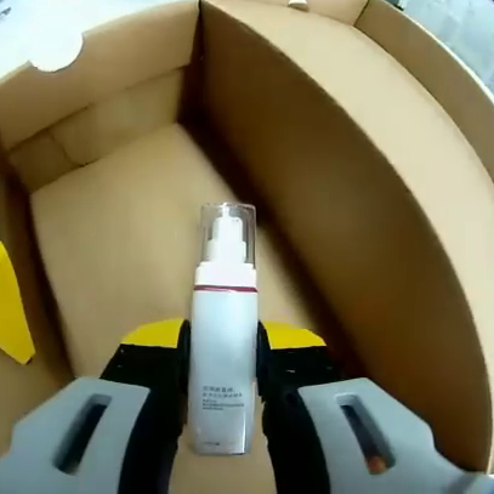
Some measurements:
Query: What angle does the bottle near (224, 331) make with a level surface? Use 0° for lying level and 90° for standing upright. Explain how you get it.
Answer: Ends: upper (228, 203); lower (217, 455)
Axis, lower to upper (right, down, forward): x=-0.01, y=-0.92, z=0.39
Up: x=0.13, y=-0.25, z=-0.96
Result: 8 deg
